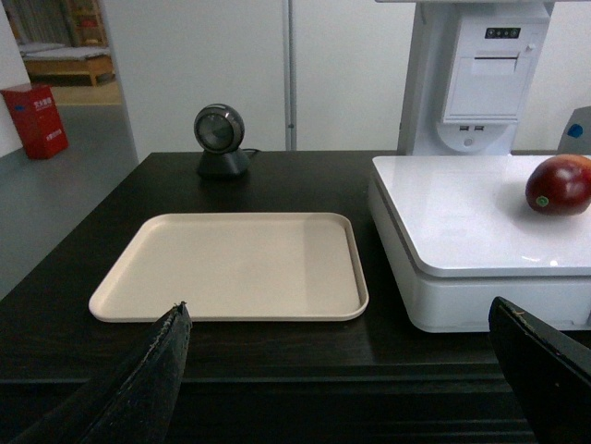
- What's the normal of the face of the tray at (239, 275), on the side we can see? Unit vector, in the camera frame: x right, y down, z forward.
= x=-0.03, y=-0.86, z=-0.51
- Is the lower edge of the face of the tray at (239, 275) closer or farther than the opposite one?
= closer
